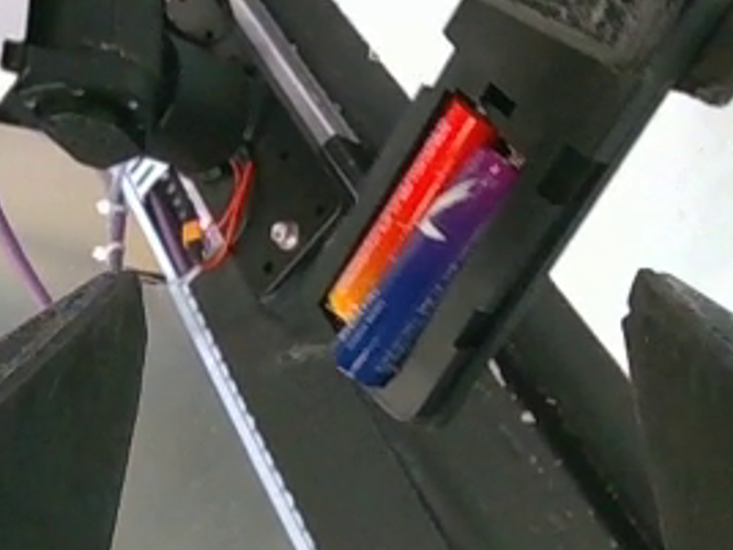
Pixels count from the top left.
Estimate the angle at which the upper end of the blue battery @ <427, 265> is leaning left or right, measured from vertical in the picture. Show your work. Ends: upper <501, 153>; lower <352, 378>
Result: Right by 34°
